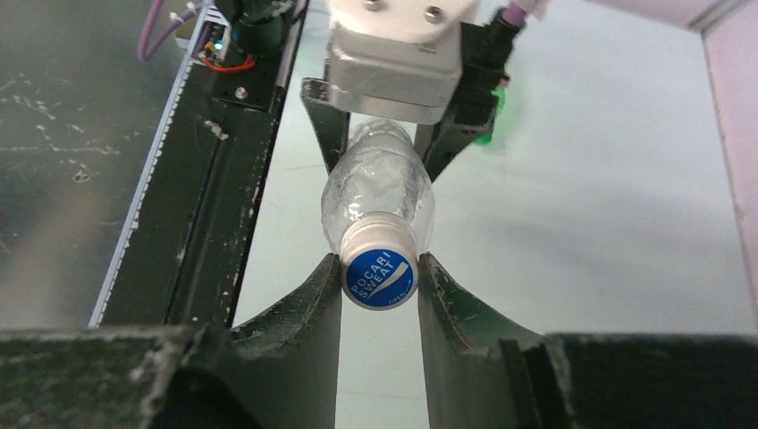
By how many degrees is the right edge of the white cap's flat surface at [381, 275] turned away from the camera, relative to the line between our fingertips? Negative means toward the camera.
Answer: 1
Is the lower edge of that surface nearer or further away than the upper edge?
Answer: Further away
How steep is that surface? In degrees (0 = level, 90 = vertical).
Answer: 39 deg
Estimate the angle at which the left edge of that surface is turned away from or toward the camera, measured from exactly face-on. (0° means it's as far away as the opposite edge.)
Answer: 1 deg toward
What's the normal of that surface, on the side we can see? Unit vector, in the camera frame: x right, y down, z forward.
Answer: (0.01, 0.34, -0.94)
